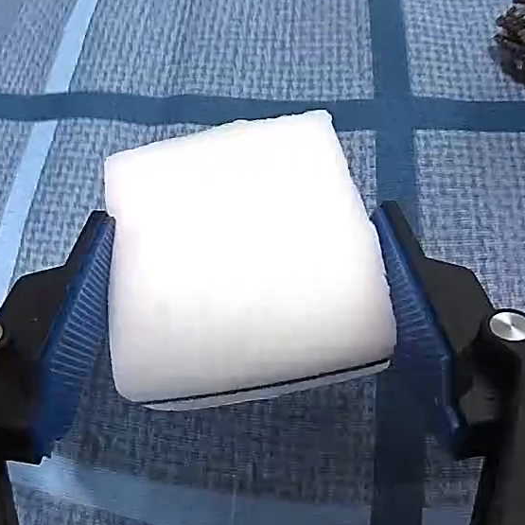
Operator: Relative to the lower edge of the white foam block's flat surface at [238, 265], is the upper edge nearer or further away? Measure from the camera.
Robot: Further away
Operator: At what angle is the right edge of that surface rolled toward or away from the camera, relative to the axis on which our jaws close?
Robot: 9° toward the camera
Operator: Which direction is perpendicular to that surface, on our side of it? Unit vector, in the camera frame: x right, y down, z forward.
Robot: x=-0.10, y=-0.38, z=-0.92
